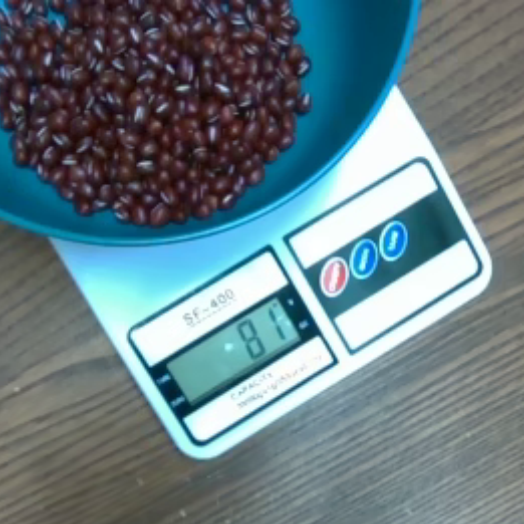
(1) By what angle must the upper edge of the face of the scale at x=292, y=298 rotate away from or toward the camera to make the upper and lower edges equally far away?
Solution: 0°
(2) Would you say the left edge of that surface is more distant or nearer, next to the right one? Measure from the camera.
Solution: nearer
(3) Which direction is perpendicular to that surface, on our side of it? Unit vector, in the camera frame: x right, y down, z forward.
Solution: x=0.13, y=-0.06, z=-0.99
